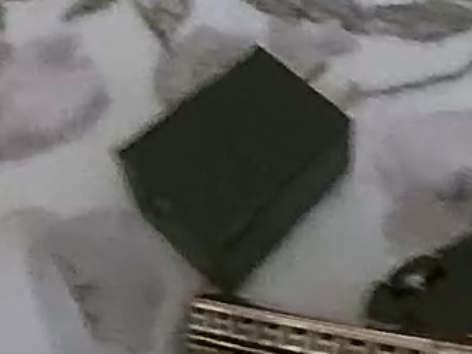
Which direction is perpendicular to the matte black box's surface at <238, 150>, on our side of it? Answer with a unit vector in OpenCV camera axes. x=-0.05, y=-0.52, z=-0.85
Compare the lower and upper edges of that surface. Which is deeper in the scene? the upper edge
